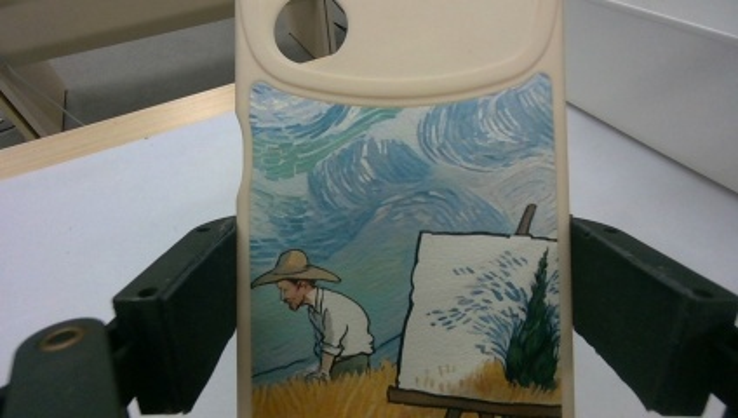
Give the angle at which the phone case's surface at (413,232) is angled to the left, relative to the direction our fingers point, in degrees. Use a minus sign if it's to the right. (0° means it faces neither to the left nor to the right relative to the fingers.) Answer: -1
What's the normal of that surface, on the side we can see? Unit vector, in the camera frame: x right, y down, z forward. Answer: x=0.02, y=-0.02, z=-1.00
